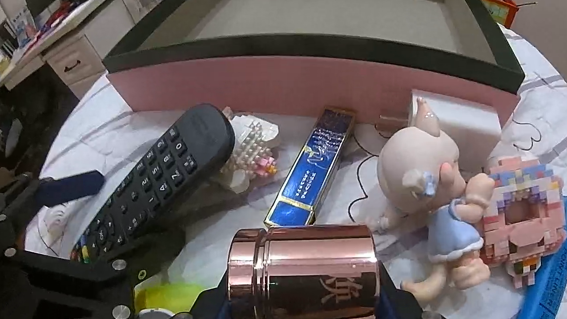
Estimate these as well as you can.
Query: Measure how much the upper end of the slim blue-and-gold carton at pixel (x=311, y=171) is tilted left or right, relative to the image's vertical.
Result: 26° right
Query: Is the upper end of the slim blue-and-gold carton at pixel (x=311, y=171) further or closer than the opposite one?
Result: Further
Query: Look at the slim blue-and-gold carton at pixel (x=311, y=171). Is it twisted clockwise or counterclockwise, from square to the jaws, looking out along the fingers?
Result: Clockwise
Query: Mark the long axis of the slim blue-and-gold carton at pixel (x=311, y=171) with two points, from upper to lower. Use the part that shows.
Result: (x=342, y=108) and (x=281, y=234)
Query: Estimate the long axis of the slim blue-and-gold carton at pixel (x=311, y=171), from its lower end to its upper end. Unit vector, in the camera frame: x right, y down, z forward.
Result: (0.43, -0.79, 0.44)
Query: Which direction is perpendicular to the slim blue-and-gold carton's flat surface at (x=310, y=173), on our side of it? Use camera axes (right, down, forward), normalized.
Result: (-0.16, -0.55, -0.82)
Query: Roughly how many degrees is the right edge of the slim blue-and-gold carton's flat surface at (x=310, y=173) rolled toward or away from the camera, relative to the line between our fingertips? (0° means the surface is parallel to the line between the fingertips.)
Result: 5° toward
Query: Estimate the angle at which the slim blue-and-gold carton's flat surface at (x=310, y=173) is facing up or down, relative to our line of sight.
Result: 30° up
